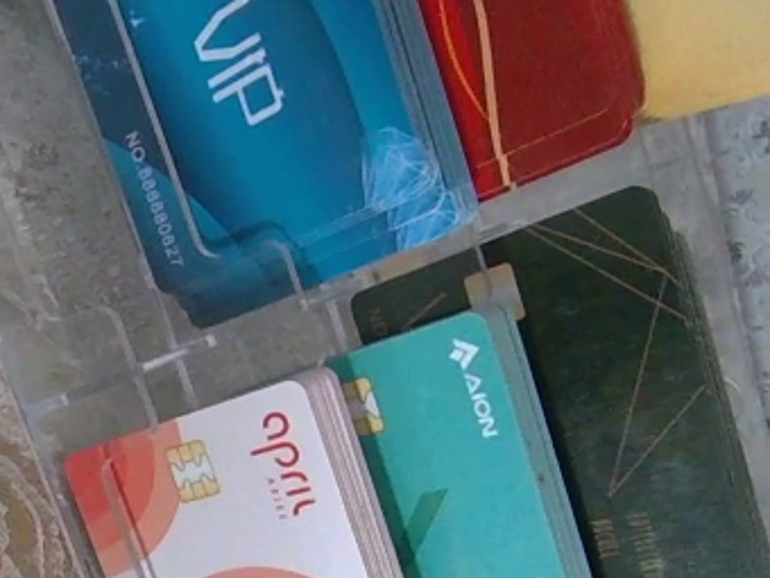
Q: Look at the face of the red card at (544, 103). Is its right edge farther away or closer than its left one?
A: Farther away.
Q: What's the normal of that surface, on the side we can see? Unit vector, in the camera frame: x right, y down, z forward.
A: [0.15, -0.02, -0.99]
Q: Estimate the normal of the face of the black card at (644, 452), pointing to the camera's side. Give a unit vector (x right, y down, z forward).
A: [-0.13, 0.08, -0.99]
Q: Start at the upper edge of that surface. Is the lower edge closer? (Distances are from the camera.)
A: No.
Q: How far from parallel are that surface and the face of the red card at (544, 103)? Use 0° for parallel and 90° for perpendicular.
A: 18°.
